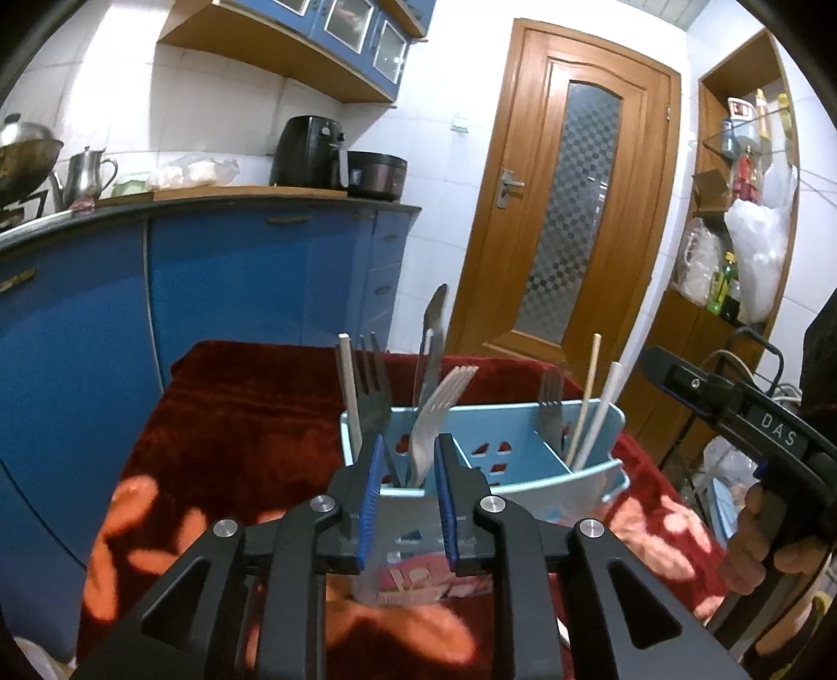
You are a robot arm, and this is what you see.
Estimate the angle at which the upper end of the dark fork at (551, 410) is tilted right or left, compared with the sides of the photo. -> Left by 1 degree
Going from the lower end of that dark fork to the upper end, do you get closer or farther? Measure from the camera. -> Closer
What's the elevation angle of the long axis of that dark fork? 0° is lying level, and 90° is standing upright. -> 66 degrees
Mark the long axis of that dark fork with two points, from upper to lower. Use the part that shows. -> (549, 365) and (550, 455)
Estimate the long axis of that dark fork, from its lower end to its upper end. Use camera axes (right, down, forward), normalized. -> [-0.19, -0.95, -0.24]
